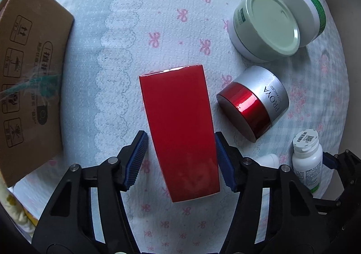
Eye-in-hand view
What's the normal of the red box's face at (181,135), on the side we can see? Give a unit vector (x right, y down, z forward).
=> (0.06, 0.25, -0.97)
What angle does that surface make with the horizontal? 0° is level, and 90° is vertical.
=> 1°
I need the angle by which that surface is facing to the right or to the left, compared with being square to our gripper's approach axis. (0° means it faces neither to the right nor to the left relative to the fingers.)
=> To the right by 3°
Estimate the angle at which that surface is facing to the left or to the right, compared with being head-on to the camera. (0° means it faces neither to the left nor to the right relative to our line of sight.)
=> To the right by 4°
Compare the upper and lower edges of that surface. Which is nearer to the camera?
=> The upper edge
